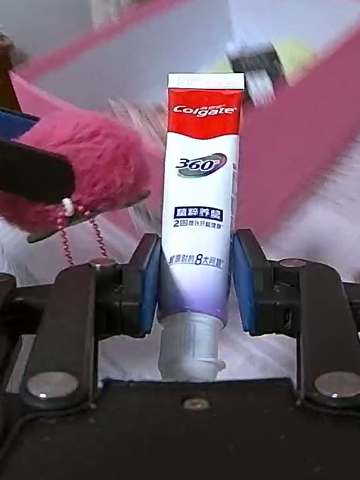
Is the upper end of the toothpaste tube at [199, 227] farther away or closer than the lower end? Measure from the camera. Farther away.
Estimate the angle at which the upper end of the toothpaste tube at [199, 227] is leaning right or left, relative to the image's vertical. Right by 5 deg.
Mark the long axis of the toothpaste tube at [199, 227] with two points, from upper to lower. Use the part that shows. [211, 71] and [186, 381]
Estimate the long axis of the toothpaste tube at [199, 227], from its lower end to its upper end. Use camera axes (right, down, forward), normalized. x=0.09, y=-0.95, z=0.29
